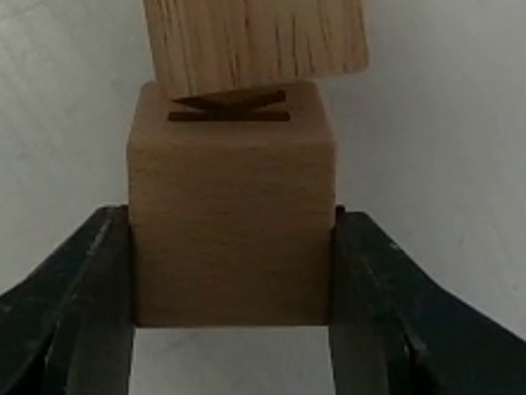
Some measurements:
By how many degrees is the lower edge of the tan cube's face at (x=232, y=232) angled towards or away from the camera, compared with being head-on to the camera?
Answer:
24 degrees away
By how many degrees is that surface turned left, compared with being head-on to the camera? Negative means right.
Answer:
-3
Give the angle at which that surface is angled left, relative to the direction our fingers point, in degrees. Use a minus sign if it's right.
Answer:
-5
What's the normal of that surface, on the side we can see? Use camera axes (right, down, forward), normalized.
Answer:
[0.08, 0.38, -0.92]
